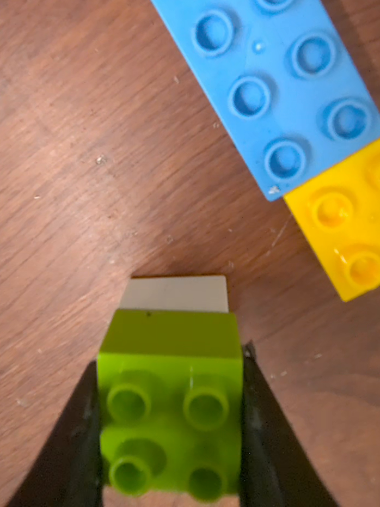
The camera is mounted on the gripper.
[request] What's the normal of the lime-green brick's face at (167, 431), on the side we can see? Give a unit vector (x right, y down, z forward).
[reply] x=-0.01, y=0.27, z=-0.96
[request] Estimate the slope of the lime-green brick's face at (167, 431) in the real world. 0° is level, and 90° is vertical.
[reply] 9 degrees.
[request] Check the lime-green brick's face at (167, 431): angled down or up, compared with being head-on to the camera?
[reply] Down.
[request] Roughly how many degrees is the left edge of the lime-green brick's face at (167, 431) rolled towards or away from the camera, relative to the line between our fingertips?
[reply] Away from the camera by 2 degrees.
